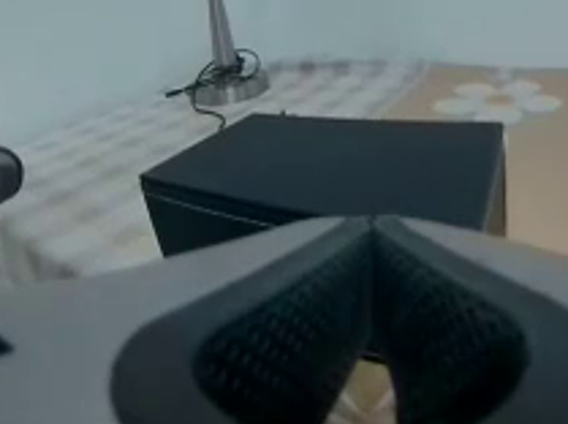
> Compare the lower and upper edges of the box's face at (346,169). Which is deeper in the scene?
upper
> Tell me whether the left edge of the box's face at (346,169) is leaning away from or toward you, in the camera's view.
away
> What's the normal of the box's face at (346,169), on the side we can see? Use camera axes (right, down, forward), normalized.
x=-0.18, y=-0.83, z=-0.53
